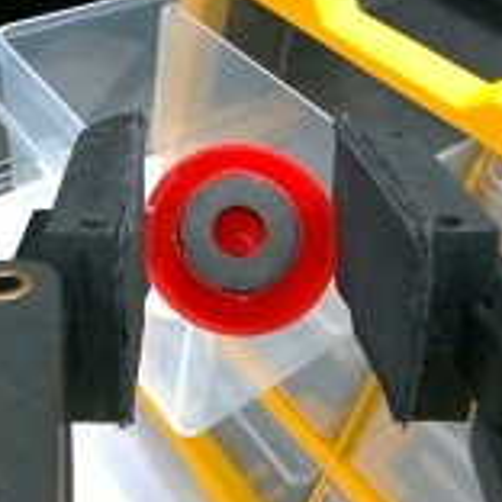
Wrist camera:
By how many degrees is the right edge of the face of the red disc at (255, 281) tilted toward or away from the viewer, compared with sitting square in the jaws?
toward the viewer by 1 deg
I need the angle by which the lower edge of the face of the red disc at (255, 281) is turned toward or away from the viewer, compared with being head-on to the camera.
away from the viewer by 13 deg
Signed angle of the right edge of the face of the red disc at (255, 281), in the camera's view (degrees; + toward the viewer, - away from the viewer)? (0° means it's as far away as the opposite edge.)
-6
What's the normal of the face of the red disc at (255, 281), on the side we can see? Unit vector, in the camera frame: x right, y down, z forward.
[0.09, 0.19, -0.98]
